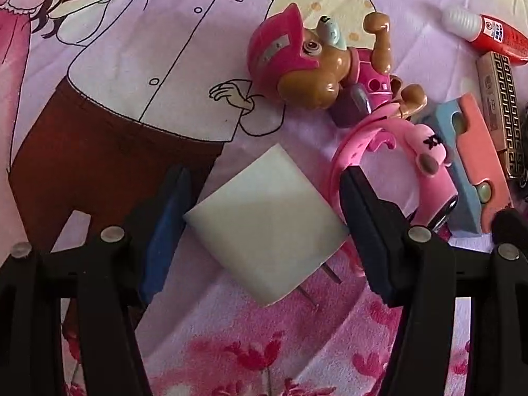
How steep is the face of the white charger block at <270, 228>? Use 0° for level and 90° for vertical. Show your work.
Normal (right, down, forward): (0.14, -0.05, -0.99)
Up: (0.17, -0.05, -0.98)
Result: 1°

